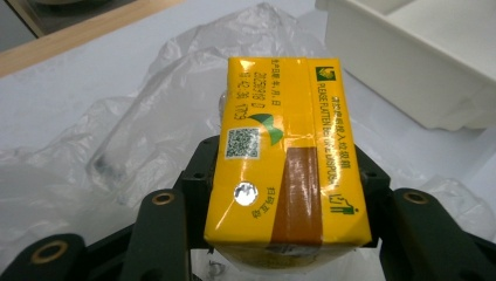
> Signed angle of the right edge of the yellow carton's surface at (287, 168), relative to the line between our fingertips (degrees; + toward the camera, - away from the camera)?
2
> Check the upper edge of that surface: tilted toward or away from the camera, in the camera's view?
away
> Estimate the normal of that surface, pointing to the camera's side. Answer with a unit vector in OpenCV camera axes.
(-0.04, -0.49, -0.87)
